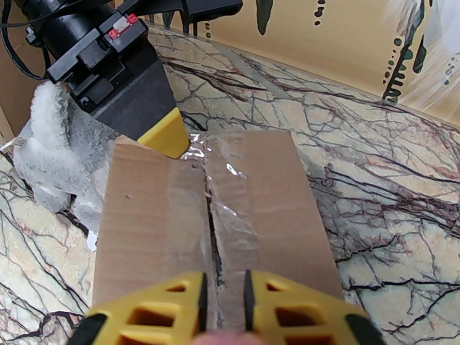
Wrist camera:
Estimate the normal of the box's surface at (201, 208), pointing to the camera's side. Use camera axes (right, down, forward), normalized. (0.02, -0.69, -0.73)
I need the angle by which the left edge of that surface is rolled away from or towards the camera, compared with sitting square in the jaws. Towards by 2 deg.
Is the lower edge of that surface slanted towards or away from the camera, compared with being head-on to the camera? Towards.
